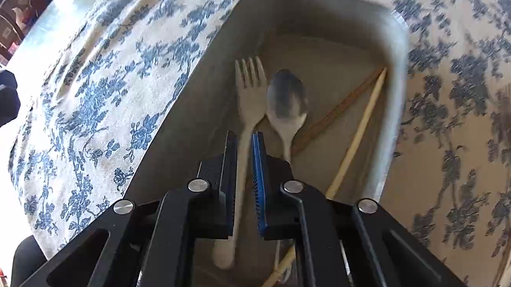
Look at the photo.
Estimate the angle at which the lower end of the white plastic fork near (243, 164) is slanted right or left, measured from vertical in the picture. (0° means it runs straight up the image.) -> left by 9°
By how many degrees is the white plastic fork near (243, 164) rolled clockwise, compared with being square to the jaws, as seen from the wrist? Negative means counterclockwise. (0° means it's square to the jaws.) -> 11
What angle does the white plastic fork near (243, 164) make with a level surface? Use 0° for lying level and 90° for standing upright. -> 4°
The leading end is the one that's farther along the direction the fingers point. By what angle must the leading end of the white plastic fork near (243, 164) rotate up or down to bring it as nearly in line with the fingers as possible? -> turn it down by 50°
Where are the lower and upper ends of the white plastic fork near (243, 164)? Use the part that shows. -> (226, 269) and (258, 57)
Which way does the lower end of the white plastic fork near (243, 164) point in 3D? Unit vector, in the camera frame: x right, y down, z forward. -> [-0.13, 0.97, -0.19]
